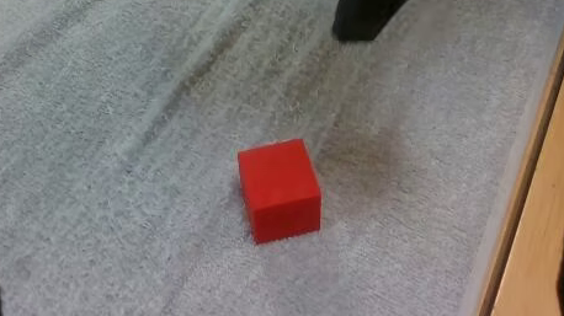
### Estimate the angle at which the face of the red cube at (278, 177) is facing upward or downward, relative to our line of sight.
31° upward.

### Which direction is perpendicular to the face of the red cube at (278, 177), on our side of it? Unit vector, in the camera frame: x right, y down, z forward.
[-0.09, -0.53, -0.84]

